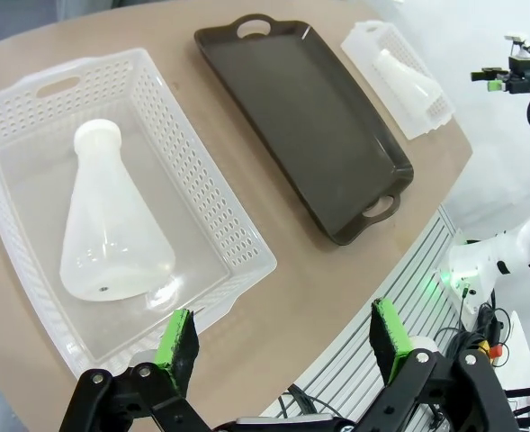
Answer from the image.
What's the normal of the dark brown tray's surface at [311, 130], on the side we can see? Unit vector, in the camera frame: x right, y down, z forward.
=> x=0.46, y=-0.31, z=-0.83
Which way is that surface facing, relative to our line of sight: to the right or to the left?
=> Right
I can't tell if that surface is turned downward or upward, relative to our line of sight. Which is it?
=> Up
